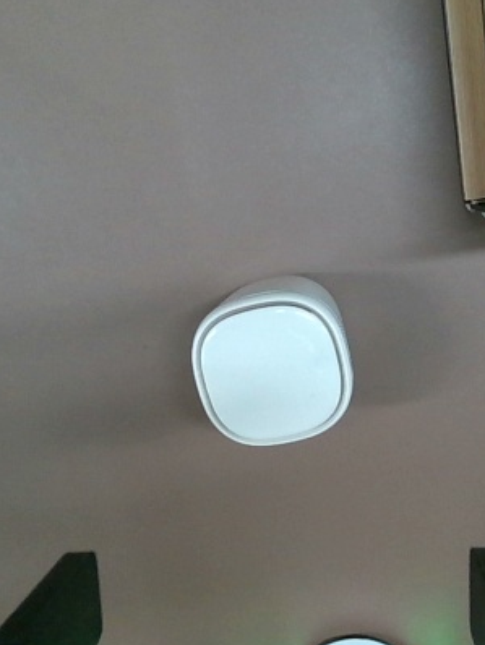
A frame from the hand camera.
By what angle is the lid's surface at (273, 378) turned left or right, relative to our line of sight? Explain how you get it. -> Normal (right, down, forward): x=-0.17, y=0.23, z=-0.96
Result: 7 degrees left
